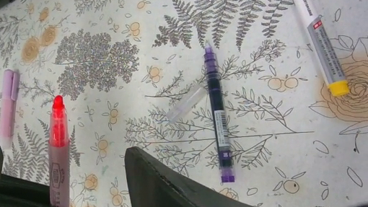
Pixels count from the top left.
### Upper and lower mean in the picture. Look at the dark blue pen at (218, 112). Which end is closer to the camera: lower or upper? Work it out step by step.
Ends: upper (207, 42); lower (228, 182)
Axis, lower to upper (right, down, forward): x=-0.12, y=-0.96, z=0.26
Result: lower

